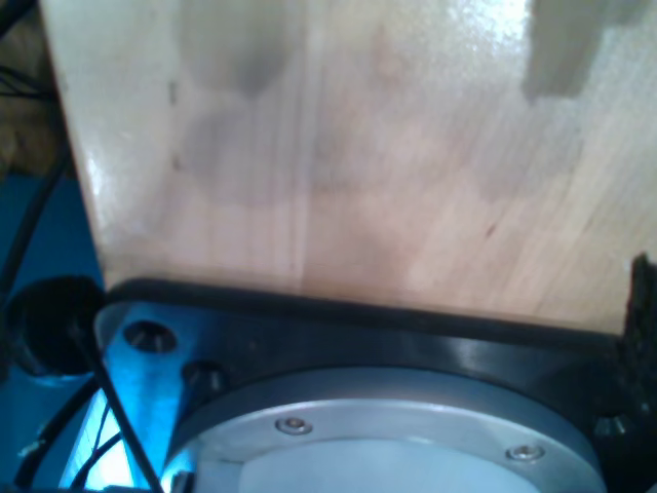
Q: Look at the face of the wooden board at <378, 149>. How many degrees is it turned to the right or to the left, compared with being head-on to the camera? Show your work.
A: Normal (right, down, forward): x=-0.06, y=0.68, z=-0.73
Result: 0°
